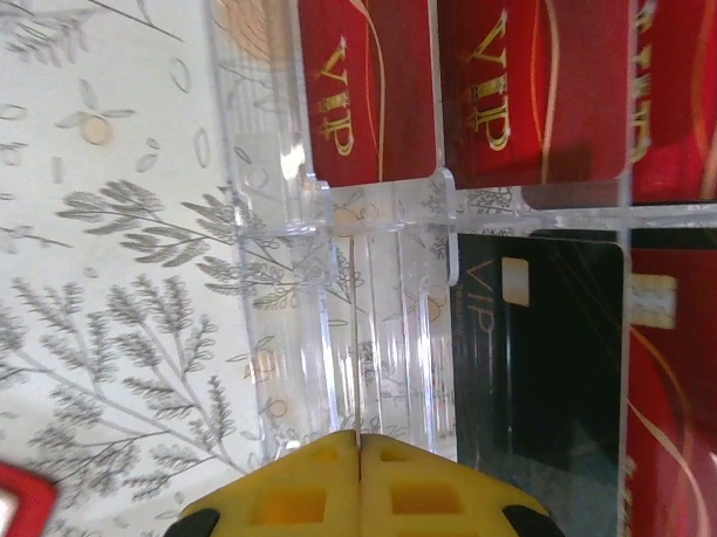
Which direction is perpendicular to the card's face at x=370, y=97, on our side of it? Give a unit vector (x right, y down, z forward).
x=-0.70, y=0.16, z=-0.70
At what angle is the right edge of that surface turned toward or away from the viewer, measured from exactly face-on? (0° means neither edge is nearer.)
43° toward the viewer
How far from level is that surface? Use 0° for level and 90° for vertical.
54°
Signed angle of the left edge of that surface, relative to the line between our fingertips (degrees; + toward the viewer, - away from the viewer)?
-45
